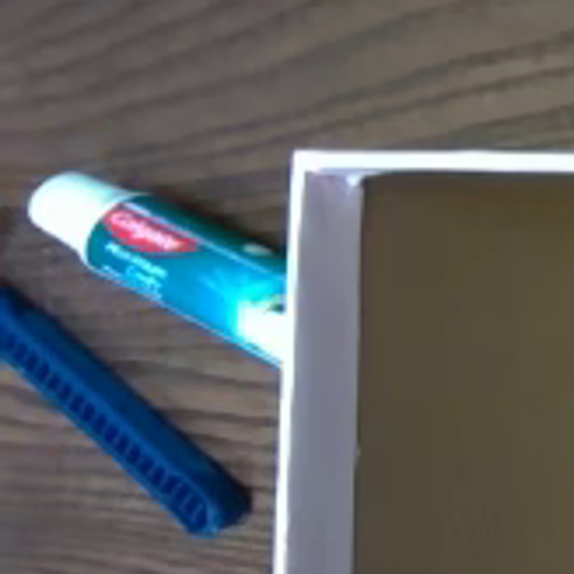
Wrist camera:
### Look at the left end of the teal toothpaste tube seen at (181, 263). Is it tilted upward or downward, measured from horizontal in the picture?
up

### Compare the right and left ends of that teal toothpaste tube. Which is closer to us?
right

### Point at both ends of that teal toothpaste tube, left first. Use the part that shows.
(38, 189) and (306, 329)

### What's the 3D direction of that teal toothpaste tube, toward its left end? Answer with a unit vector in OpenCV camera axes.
[-0.66, -0.43, 0.61]

